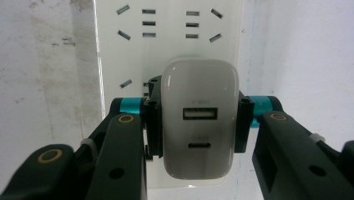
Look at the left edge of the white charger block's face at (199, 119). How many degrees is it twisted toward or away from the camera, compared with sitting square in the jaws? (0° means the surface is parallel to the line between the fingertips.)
Toward by 1°.
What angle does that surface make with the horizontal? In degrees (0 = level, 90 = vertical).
4°.
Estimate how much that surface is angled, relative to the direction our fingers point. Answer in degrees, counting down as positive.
-5
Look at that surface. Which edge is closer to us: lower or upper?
Upper.
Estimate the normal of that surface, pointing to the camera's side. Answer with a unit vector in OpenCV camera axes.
[0.02, 0.23, -0.97]
